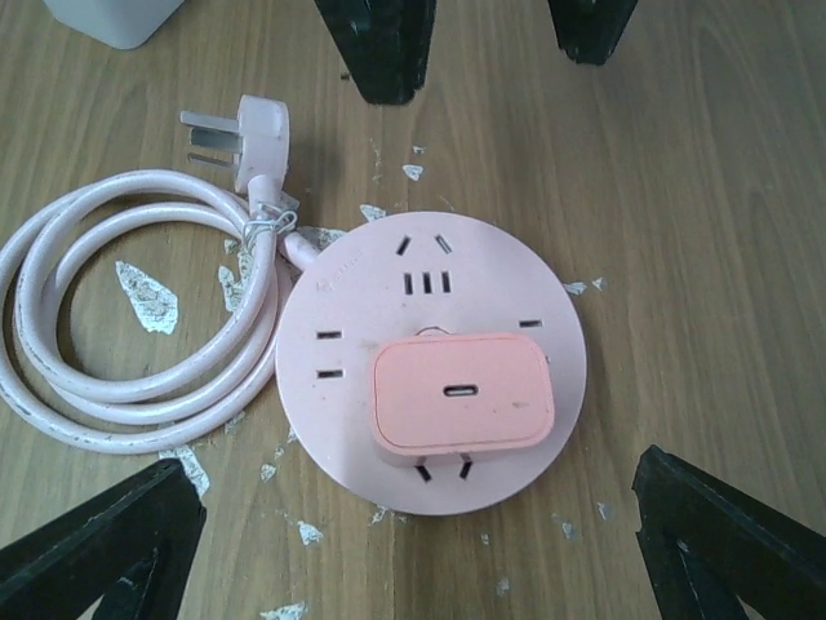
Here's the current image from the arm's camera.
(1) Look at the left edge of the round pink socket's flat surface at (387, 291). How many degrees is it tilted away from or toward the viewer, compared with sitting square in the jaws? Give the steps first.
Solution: Normal (right, down, forward): x=0.06, y=-0.34, z=-0.94
Line between the fingertips: x=1.00, y=-0.01, z=-0.01
Result: 4° toward the viewer
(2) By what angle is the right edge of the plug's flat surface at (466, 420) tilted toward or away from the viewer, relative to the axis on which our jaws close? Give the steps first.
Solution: Normal (right, down, forward): x=0.07, y=-0.35, z=-0.94
Line between the fingertips: x=1.00, y=-0.01, z=-0.01
Result: 5° away from the viewer
